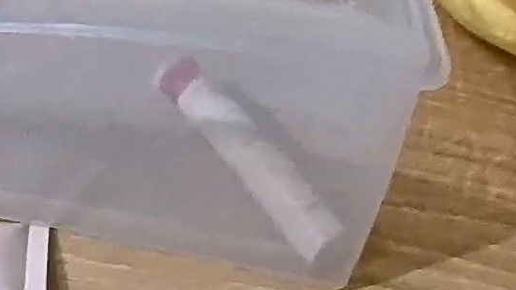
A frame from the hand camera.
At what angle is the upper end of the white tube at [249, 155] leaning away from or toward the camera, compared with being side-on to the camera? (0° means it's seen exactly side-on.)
36° toward.
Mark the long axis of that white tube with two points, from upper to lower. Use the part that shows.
[167, 67] and [324, 249]
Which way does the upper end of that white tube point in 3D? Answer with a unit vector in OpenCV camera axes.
x=-0.54, y=-0.63, z=-0.56
